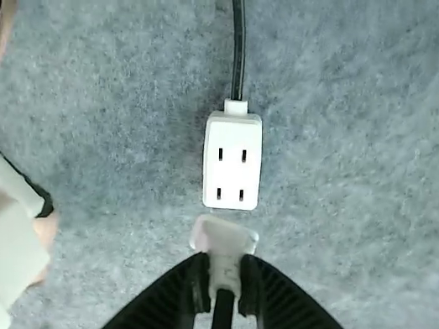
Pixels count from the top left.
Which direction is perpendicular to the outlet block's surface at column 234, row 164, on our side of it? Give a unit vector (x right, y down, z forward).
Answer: [0.01, 0.23, -0.97]
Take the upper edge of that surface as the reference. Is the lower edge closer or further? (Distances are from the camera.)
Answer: Further.
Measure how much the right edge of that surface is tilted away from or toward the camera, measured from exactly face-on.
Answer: Away from the camera by 3 degrees.
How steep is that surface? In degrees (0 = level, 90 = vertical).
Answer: 8 degrees.
